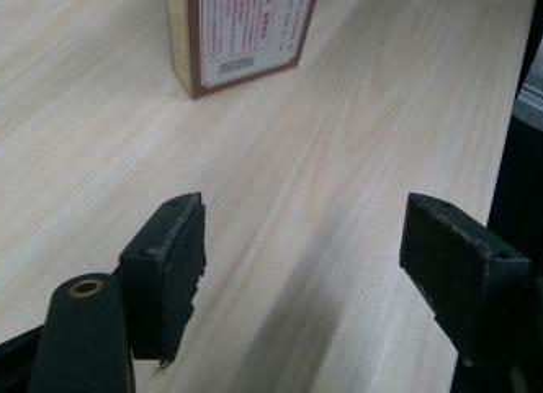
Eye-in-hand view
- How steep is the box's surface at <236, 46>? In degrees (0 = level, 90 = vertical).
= 86 degrees.
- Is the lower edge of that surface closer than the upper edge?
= No.
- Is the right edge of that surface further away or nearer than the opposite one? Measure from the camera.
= Further away.
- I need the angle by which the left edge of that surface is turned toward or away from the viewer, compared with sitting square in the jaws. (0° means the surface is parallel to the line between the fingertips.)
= Toward the viewer by 30 degrees.
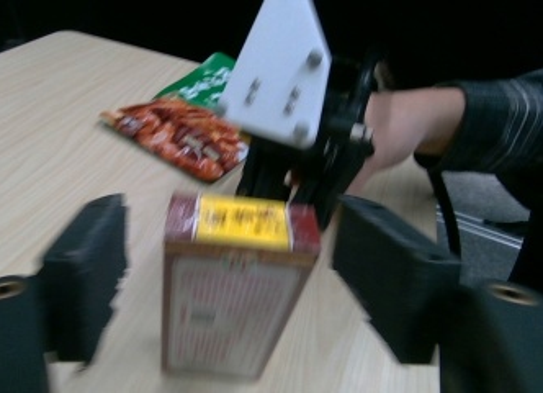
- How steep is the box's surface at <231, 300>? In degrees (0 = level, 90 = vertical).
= 88 degrees.
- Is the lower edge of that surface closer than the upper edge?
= No.
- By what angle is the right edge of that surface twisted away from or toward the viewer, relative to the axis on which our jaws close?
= Toward the viewer by 4 degrees.
